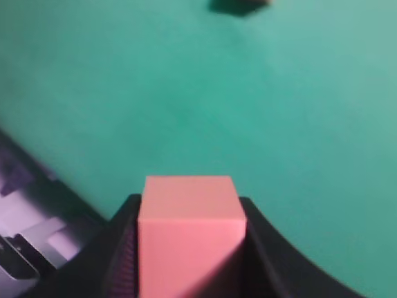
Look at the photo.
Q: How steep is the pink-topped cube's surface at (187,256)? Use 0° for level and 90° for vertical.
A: 23 deg
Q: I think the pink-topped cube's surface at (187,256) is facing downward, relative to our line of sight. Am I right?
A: yes
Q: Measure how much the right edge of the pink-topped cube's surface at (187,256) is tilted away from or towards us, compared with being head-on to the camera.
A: away from us by 4 deg
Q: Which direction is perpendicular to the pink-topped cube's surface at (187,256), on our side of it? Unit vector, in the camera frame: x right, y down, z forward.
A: x=0.09, y=0.29, z=-0.95
